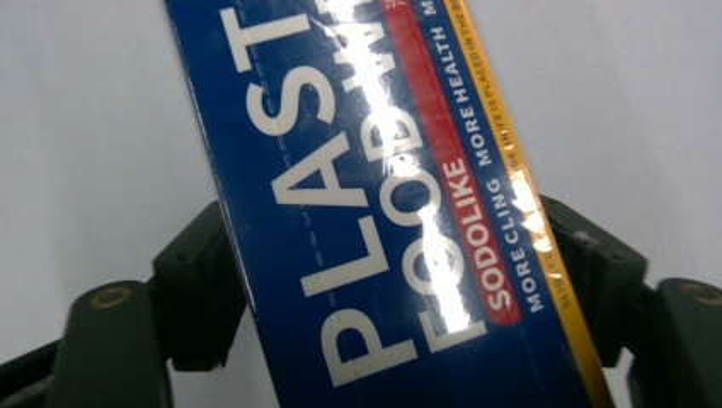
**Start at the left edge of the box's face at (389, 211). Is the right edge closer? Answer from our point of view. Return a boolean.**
false

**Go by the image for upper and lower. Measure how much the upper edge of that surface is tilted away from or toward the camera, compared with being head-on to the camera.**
away by 5°

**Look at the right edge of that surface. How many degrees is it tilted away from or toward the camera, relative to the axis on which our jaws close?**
away by 4°

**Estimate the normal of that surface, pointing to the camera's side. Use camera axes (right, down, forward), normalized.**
x=0.08, y=-0.10, z=-0.99

